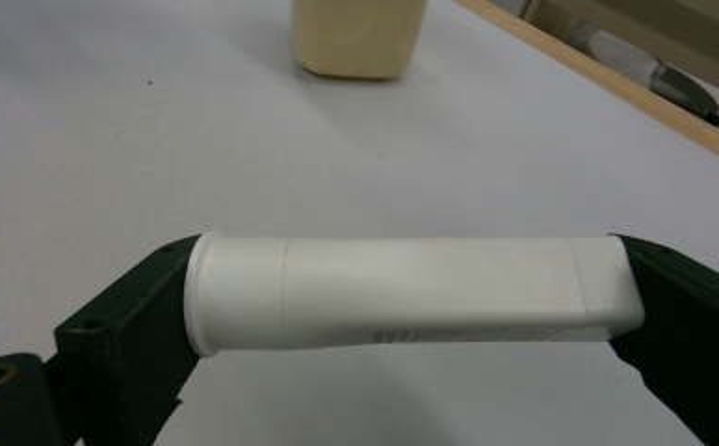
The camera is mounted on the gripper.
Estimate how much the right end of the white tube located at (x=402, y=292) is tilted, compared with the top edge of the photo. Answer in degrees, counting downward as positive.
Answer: 0
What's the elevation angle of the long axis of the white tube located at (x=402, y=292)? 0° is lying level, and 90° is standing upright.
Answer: 10°.
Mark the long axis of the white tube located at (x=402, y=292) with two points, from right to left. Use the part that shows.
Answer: (x=640, y=290) and (x=185, y=293)
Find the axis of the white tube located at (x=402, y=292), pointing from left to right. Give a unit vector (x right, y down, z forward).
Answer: x=1.00, y=-0.01, z=-0.02
